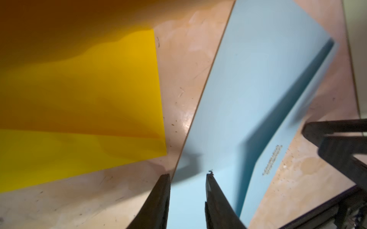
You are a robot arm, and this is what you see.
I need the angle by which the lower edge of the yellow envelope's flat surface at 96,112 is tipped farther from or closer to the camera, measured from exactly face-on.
farther by 19°
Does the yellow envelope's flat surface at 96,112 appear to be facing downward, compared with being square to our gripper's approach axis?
no
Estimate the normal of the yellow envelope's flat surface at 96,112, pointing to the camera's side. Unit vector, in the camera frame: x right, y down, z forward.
[0.27, 0.32, -0.91]
